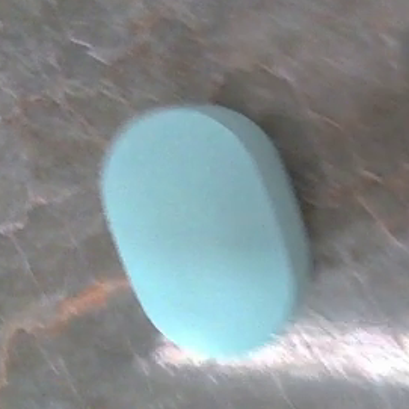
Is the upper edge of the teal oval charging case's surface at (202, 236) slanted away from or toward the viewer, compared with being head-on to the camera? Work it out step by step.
Normal (right, down, forward): [-0.40, 0.21, -0.89]
Result: toward the viewer

